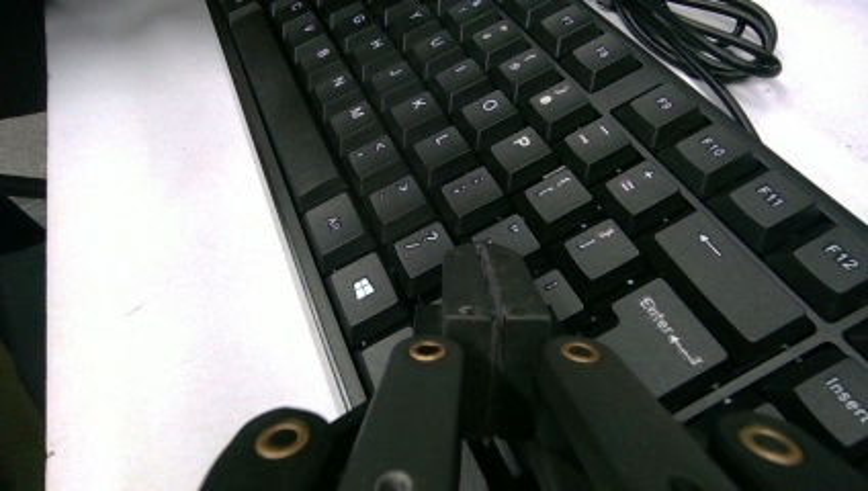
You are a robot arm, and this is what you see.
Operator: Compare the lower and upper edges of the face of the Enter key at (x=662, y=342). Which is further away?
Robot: Upper
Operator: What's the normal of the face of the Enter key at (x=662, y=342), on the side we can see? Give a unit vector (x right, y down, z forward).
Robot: x=-0.20, y=-0.46, z=-0.86
